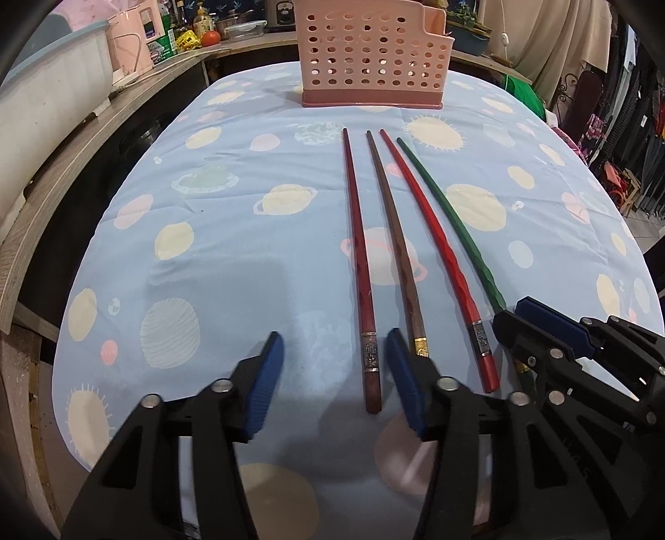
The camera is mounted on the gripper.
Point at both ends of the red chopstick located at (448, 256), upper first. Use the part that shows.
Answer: (380, 130) and (493, 391)
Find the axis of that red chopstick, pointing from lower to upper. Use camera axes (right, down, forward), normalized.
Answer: x=-0.15, y=-0.85, z=0.51
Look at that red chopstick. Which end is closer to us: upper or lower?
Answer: Lower
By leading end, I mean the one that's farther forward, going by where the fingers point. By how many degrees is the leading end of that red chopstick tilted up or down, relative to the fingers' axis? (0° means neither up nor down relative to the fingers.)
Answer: Up by 43°
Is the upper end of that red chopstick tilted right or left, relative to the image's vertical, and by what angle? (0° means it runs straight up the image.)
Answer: Left by 23°
